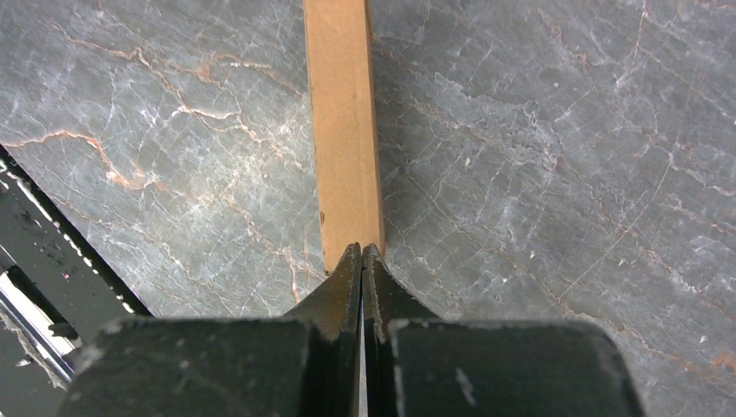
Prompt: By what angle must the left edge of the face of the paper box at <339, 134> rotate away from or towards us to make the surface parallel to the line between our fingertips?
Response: Turn it towards us by 10°

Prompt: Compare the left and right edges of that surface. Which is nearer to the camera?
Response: Right

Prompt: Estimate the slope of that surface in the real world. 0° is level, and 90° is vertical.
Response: 9°

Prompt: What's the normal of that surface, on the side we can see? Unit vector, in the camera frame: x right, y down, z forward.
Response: [-0.17, 0.04, -0.98]

